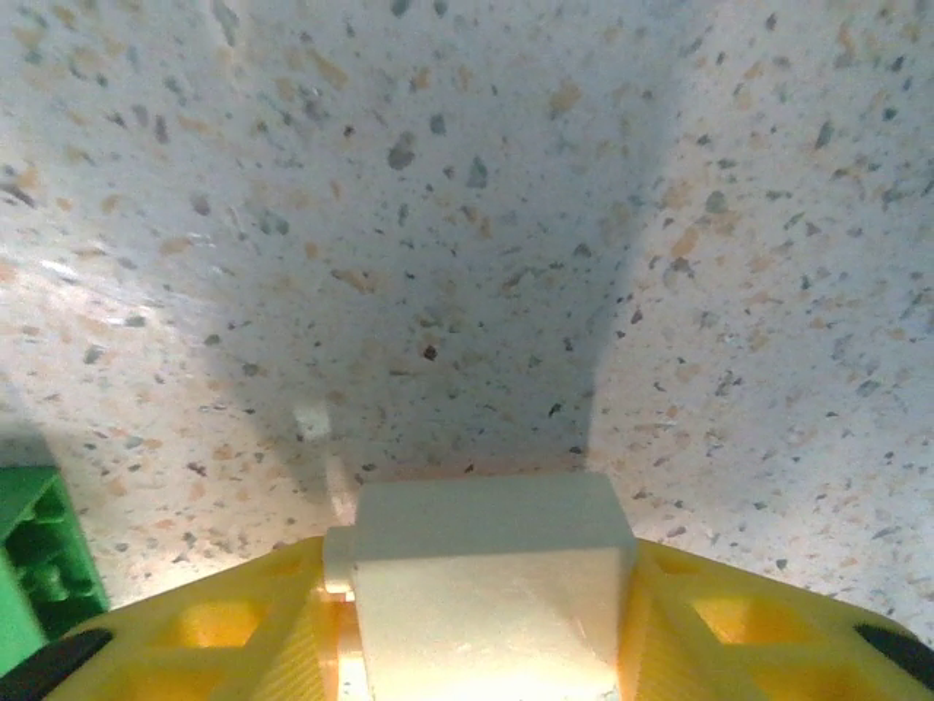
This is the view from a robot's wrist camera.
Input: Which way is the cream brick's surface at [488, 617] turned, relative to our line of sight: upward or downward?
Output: down
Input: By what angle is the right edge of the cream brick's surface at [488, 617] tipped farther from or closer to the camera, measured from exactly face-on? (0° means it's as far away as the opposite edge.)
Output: 6 degrees farther
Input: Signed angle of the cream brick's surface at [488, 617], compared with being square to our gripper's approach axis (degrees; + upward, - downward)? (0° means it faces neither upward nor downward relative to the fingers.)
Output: 7
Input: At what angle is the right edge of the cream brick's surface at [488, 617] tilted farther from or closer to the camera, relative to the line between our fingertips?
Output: 3 degrees farther
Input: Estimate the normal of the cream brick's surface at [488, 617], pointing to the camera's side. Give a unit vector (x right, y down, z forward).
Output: x=0.05, y=0.32, z=-0.95
